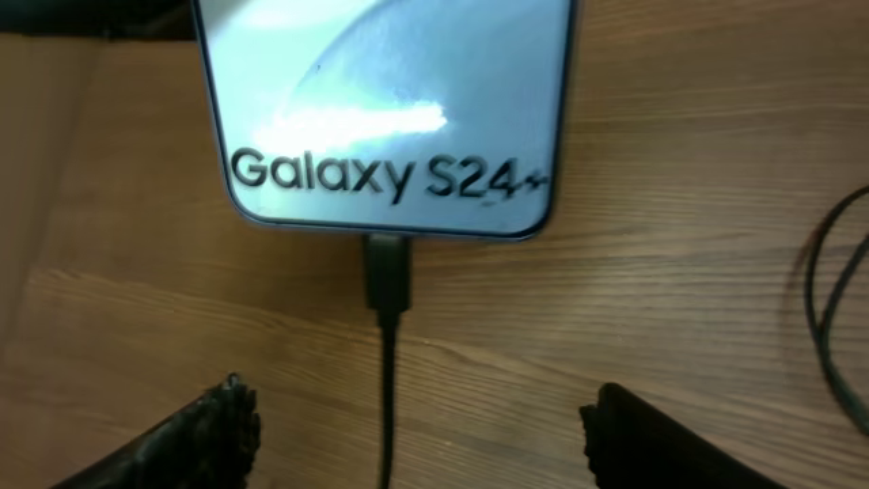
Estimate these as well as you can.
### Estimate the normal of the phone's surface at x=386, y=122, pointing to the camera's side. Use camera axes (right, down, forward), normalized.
(-0.11, 0.38, -0.92)

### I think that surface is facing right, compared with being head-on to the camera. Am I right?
Nope.

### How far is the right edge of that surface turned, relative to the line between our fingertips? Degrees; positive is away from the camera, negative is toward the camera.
-7

